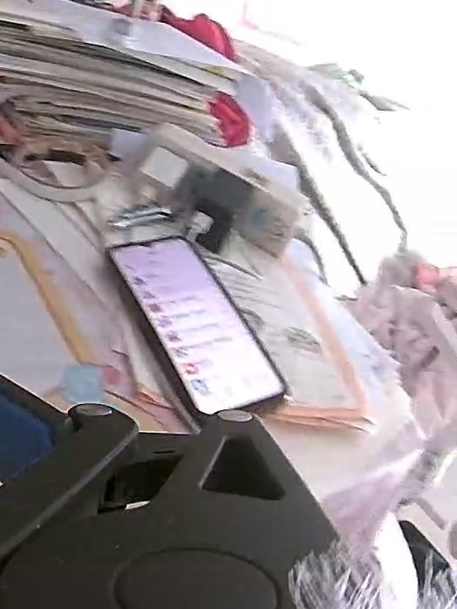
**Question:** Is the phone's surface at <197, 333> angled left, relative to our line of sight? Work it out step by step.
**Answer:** Normal (right, down, forward): x=0.32, y=-0.73, z=-0.61
Result: No.

